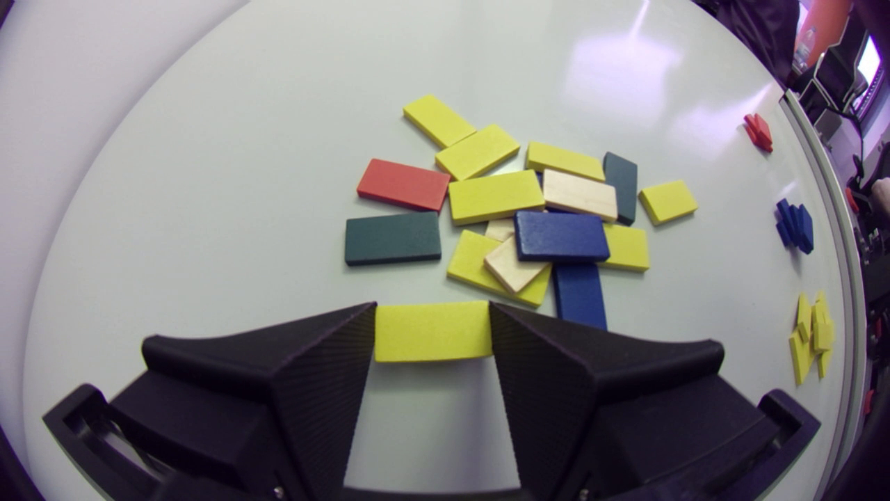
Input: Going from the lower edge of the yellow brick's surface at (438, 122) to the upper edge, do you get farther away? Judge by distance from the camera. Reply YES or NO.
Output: YES
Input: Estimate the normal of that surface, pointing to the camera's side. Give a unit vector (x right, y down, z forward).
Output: [0.02, -0.37, -0.93]
